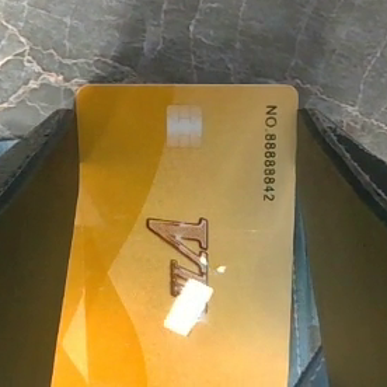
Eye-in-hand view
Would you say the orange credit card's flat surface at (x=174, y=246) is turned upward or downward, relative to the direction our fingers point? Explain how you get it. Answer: Normal (right, down, forward): x=-0.02, y=0.36, z=-0.93
Fingers: x=0.00, y=-0.90, z=0.44
Result: Upward.
